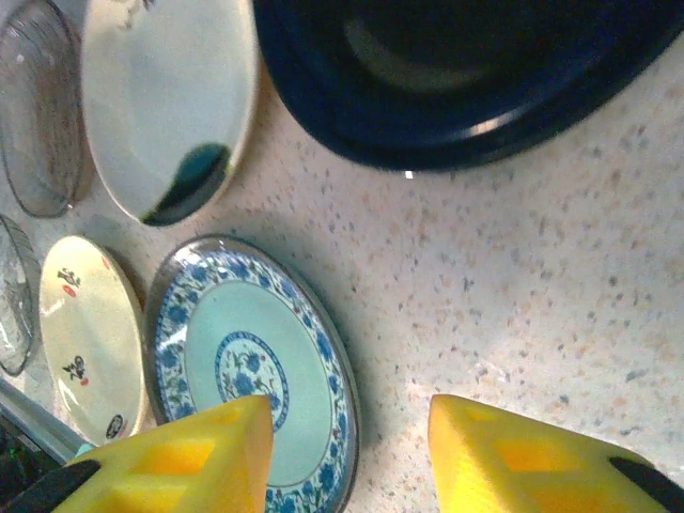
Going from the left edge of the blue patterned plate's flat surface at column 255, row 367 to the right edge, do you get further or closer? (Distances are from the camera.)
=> Closer
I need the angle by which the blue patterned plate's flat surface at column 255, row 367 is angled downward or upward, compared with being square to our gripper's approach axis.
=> Up by 19°
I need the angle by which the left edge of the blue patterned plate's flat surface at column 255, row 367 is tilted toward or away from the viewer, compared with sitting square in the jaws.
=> Away by 34°
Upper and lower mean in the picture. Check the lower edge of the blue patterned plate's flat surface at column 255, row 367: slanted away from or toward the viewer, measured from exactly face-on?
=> Away
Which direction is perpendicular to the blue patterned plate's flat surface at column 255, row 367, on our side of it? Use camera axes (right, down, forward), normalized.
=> (-0.57, 0.10, -0.81)
